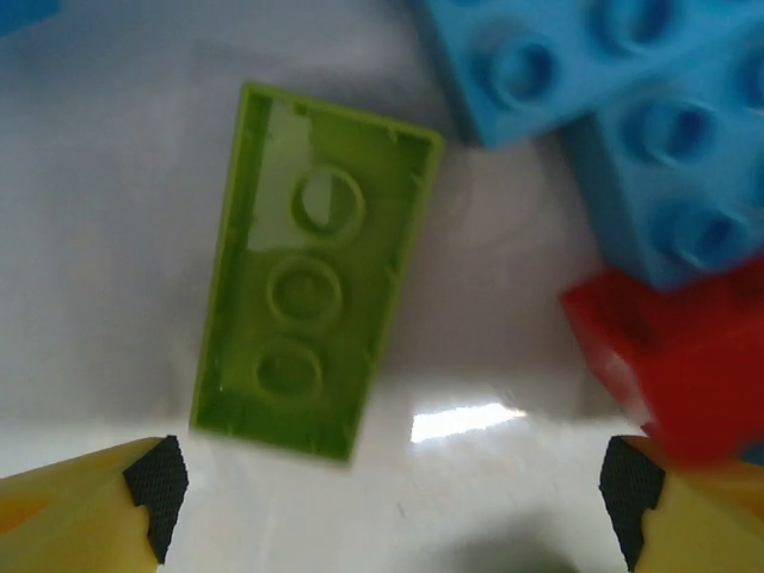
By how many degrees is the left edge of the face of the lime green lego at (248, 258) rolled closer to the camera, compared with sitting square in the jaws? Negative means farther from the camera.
1

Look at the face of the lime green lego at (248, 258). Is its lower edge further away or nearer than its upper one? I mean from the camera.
further away

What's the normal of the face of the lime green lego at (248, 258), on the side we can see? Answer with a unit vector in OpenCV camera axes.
[0.00, 0.28, -0.96]

